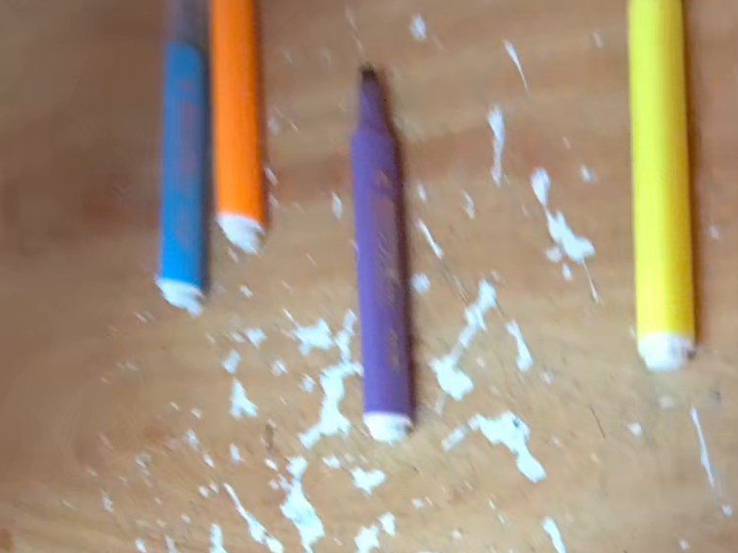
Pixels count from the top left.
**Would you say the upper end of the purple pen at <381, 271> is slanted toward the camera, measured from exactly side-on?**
nope

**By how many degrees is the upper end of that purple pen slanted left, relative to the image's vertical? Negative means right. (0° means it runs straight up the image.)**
3

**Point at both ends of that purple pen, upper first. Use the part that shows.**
<372, 68> and <388, 441>

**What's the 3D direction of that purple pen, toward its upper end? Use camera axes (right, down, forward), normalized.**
x=0.00, y=-0.90, z=0.44

